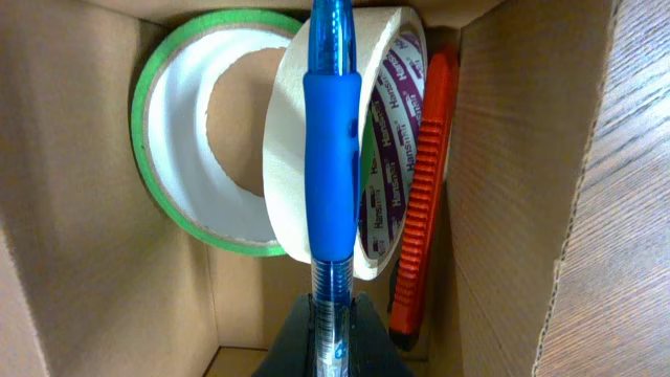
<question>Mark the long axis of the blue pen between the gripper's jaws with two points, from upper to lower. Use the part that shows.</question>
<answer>x=334, y=0 and x=331, y=376</answer>
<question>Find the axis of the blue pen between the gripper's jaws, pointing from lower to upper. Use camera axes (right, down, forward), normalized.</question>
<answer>[0.01, -0.97, -0.25]</answer>
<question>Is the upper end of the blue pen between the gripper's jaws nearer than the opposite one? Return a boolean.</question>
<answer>true</answer>
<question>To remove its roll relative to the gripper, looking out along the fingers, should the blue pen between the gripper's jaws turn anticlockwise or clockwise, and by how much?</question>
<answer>0 degrees</answer>
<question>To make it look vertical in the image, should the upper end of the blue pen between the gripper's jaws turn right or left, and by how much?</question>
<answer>0 degrees</answer>
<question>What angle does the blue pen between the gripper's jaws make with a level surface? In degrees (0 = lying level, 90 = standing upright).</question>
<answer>2 degrees</answer>
